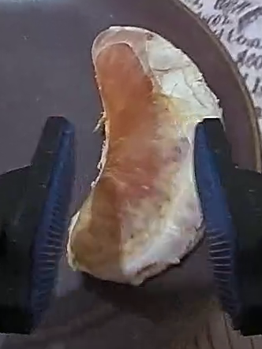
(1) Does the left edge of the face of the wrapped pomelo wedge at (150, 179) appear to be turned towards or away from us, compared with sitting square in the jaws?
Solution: Away.
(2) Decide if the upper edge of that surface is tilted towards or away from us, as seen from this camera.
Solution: Away.
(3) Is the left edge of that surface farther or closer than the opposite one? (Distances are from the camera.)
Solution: Farther.
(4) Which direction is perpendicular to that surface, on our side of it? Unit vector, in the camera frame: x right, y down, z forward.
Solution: [-0.44, -0.36, -0.82]
